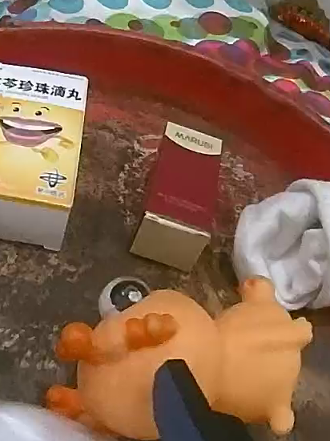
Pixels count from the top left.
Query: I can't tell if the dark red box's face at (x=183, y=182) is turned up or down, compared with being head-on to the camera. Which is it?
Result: Up
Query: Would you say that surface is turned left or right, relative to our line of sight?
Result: Right
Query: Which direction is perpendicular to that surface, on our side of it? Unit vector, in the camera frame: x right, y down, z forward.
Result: x=0.28, y=-0.61, z=-0.74
